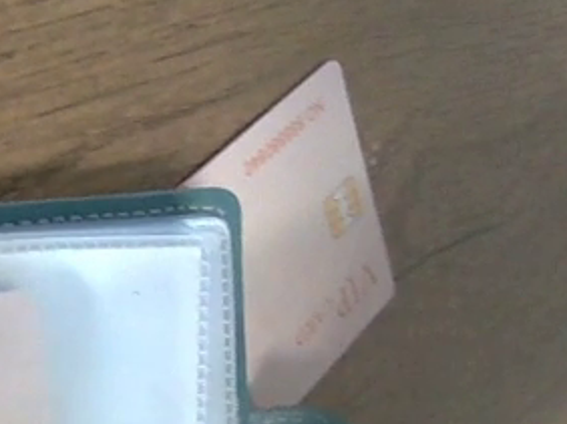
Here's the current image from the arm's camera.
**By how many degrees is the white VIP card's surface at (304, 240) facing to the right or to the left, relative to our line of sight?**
To the right by 57 degrees

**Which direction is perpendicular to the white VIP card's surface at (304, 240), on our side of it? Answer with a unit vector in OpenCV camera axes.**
x=0.83, y=-0.06, z=-0.56

